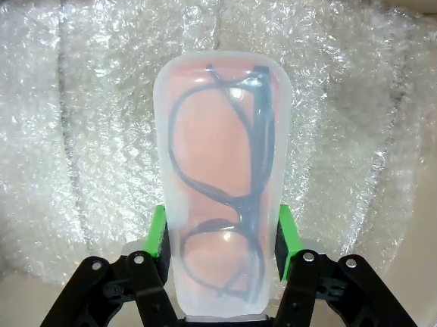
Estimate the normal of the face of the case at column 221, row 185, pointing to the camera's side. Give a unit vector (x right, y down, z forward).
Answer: [0.00, 0.27, -0.96]
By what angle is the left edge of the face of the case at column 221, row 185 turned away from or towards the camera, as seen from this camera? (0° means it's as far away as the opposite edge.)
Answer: 1° towards the camera
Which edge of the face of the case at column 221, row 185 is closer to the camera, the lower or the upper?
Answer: the upper edge
